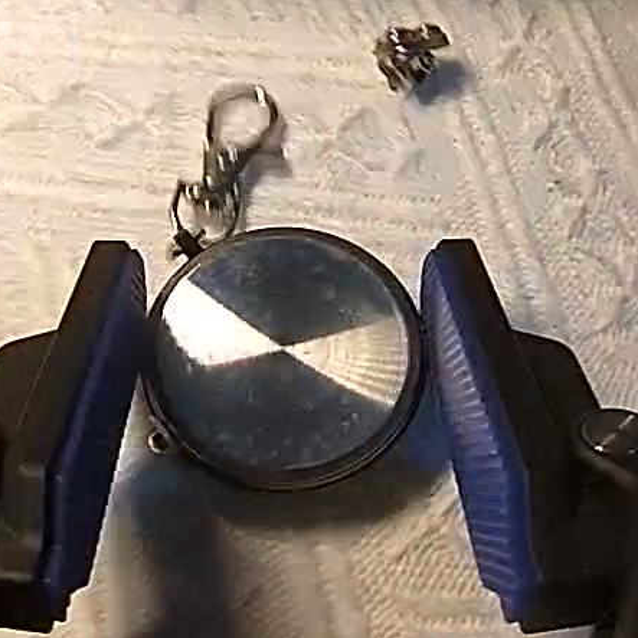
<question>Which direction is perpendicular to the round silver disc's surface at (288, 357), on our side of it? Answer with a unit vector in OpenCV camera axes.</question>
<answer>(-0.07, -0.21, -0.97)</answer>
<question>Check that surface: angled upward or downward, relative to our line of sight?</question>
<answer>Up.</answer>
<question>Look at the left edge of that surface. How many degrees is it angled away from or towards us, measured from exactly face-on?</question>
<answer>Away by 6°.</answer>
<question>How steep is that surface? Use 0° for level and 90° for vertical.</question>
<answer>10°.</answer>
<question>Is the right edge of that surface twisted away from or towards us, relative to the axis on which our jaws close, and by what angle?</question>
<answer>Towards by 7°.</answer>
